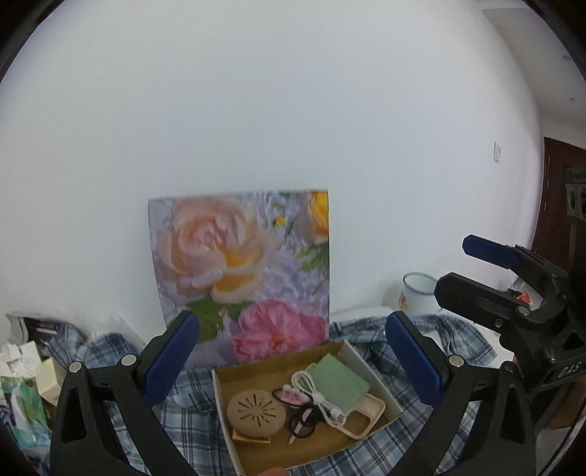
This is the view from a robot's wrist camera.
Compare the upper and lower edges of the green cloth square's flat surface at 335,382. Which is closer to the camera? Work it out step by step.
Normal (right, down, forward): (-0.25, -0.82, -0.52)
Result: Lower
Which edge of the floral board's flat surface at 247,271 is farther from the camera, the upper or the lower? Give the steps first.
Normal (right, down, forward): (0.31, 0.08, -0.95)
Result: Lower
